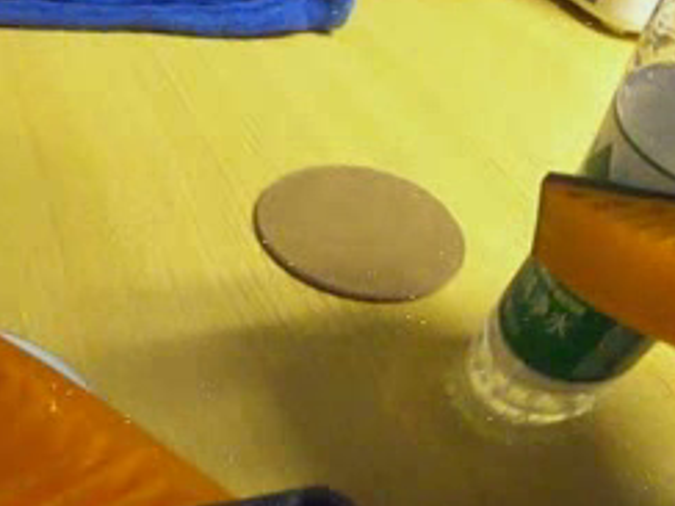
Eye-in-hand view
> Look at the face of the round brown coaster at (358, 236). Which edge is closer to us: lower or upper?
The lower edge
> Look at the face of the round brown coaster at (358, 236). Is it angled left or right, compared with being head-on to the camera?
Right
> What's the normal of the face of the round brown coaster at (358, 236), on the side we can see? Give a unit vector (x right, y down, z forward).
[0.34, -0.71, -0.62]
